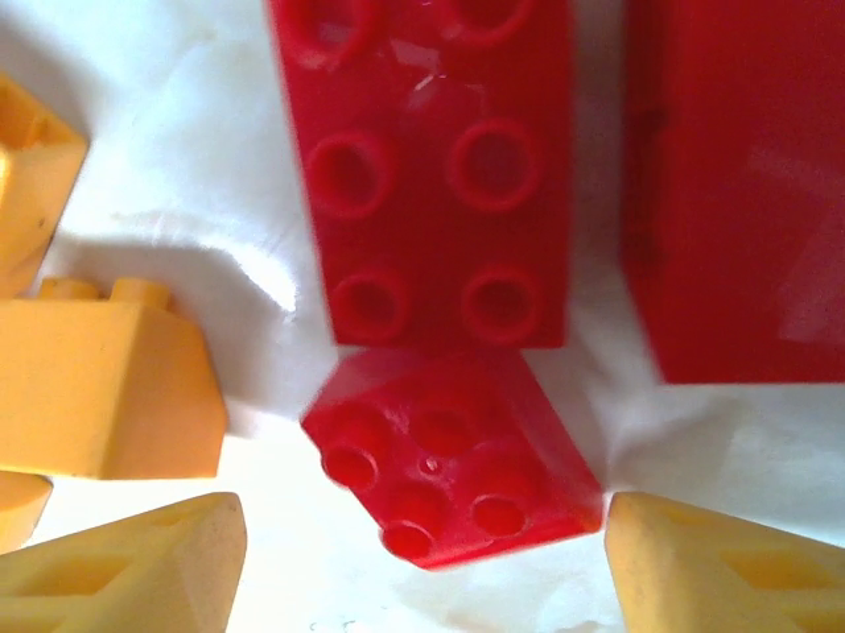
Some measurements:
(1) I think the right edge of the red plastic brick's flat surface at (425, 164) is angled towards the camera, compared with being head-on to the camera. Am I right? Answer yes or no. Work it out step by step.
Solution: Normal (right, down, forward): (-0.21, 0.45, -0.87)
Result: Yes
